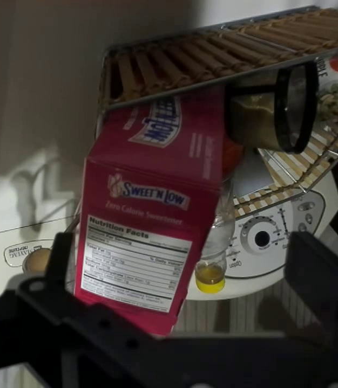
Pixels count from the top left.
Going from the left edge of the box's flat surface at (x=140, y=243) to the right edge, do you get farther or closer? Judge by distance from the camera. closer
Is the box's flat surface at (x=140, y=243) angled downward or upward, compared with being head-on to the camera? down
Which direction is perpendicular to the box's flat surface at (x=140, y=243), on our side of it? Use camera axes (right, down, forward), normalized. (-0.13, 0.50, -0.86)
